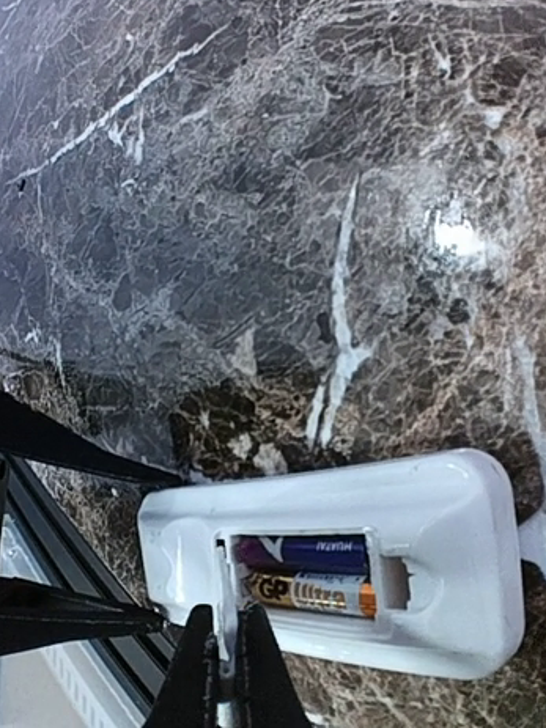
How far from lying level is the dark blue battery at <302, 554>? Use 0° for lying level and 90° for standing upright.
2 degrees.
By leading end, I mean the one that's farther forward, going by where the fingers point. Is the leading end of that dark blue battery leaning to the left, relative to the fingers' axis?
Yes.
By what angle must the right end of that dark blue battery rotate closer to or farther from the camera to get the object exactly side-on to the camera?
Turn it 42 degrees farther from the camera.
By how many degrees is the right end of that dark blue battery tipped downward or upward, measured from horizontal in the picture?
0 degrees.
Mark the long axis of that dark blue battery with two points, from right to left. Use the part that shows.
<369, 552> and <234, 553>
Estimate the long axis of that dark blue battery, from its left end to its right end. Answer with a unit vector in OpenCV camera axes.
(0.71, -0.24, -0.66)
